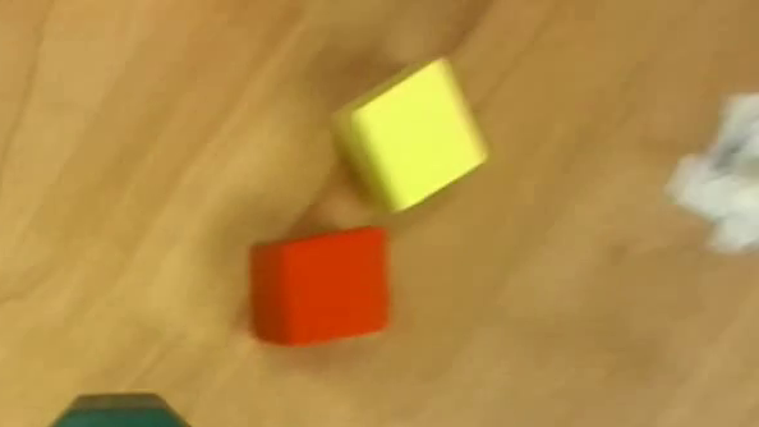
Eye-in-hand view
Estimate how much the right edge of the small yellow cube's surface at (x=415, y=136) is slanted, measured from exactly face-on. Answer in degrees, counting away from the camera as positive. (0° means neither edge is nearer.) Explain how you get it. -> Normal (right, down, forward): (0.43, -0.01, -0.90)
Result: 27
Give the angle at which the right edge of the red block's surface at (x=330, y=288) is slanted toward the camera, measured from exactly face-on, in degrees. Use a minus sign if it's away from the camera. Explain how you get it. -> Normal (right, down, forward): (0.44, -0.02, -0.90)
Result: -24
